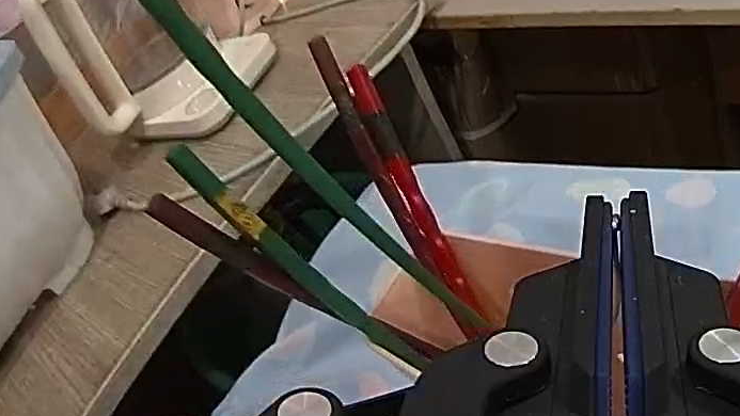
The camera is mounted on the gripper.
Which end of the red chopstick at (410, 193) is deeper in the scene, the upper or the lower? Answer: Lower.
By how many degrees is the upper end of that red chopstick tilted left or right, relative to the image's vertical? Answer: Left by 26°.
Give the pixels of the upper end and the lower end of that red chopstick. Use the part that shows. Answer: (353, 65) and (473, 317)
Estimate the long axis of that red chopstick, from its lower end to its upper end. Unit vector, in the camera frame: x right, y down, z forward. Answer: (-0.43, -0.89, -0.14)
